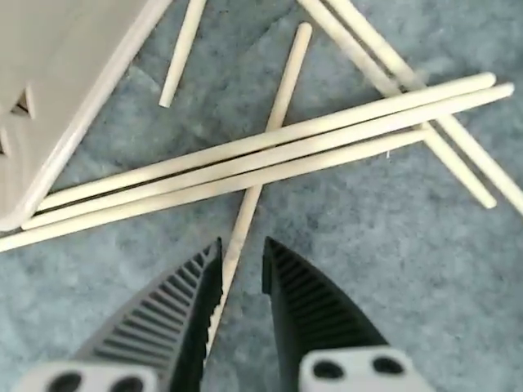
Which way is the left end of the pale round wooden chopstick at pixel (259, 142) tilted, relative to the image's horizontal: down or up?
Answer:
down
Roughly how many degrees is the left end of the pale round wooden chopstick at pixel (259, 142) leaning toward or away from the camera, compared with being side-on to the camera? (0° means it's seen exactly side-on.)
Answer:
away by 10 deg
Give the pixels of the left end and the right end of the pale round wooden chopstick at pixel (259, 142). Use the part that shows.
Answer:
(35, 204) and (494, 76)
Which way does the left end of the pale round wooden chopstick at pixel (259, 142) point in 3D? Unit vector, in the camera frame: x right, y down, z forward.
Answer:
x=-0.96, y=0.24, z=0.16
